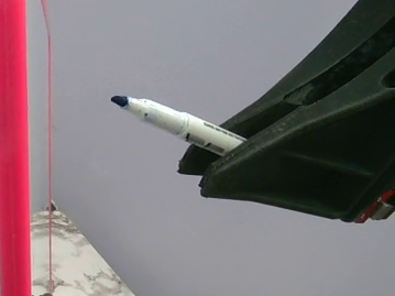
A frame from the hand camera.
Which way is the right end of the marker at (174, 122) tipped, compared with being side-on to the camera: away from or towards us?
away from us
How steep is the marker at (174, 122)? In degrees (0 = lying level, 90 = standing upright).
10 degrees
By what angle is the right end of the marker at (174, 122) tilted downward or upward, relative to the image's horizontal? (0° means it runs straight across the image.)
downward by 23 degrees
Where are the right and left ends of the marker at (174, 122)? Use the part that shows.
(239, 150) and (112, 96)
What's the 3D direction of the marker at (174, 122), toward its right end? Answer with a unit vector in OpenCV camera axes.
[0.62, 0.27, 0.73]
